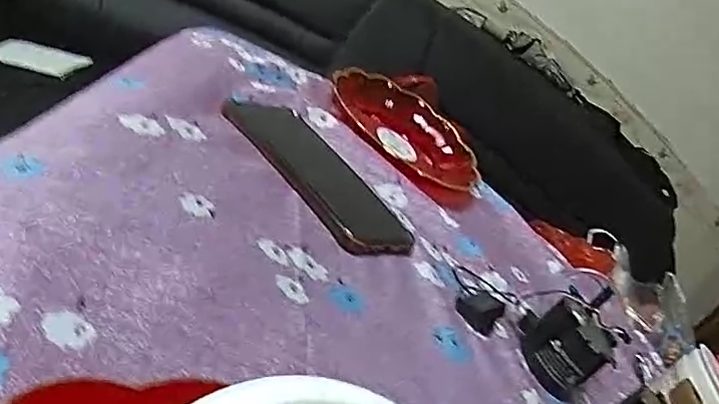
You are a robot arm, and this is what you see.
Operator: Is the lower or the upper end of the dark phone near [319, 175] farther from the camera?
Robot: the upper end
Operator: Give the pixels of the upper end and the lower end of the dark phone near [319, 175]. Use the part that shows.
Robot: [235, 93] and [397, 263]
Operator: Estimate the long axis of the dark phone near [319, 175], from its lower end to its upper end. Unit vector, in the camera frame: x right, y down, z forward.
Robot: x=-0.61, y=-0.67, z=0.42
